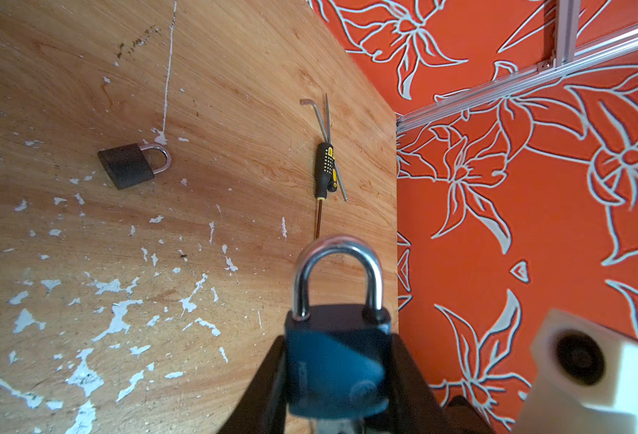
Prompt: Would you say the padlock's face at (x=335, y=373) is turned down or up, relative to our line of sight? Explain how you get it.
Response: Normal (right, down, forward): [-0.02, 0.08, -1.00]
Result: Down

